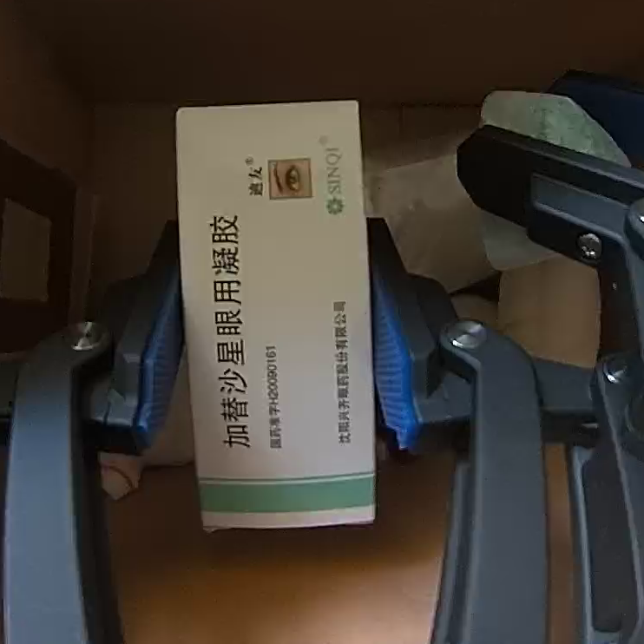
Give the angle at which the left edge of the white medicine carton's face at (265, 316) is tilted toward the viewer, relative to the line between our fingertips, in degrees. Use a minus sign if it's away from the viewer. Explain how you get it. Normal (right, down, forward): x=0.07, y=0.19, z=-0.98
Line between the fingertips: x=1.00, y=-0.02, z=0.10
Result: -2
